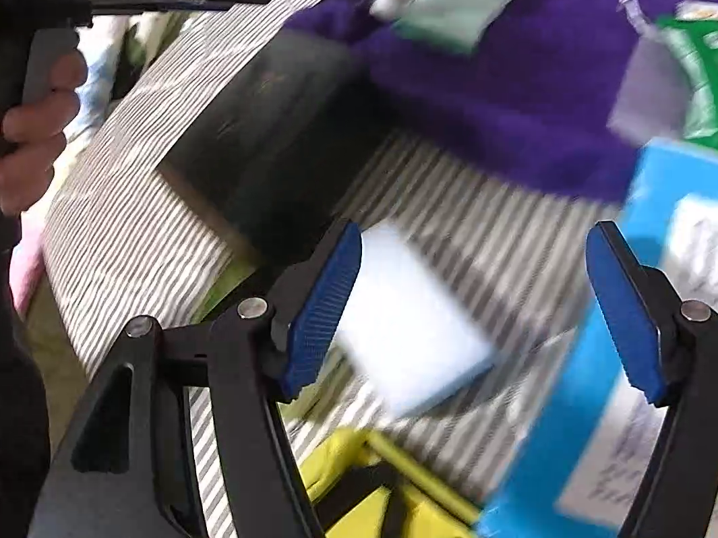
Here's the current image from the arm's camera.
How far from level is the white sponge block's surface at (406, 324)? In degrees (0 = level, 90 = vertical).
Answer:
1 degree
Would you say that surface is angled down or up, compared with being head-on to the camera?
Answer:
up
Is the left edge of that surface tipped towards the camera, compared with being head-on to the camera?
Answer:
no
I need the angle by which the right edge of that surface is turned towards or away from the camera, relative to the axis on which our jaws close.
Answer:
8 degrees towards the camera
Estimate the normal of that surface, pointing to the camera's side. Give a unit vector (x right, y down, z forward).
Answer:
[-0.37, -0.34, -0.86]
